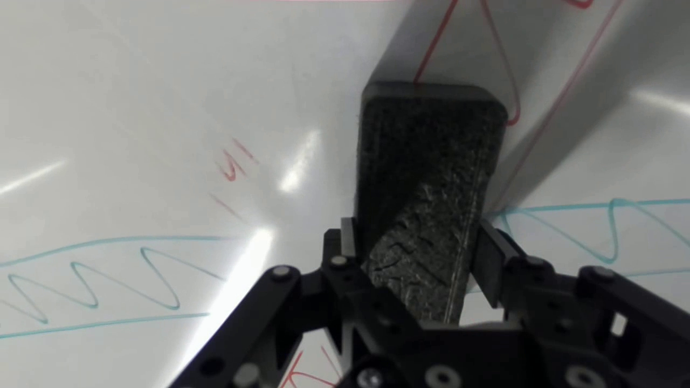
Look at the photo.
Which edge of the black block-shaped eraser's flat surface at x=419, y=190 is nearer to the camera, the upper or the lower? upper
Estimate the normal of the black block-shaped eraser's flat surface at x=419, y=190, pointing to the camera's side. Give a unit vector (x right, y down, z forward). (-0.04, 0.38, -0.92)
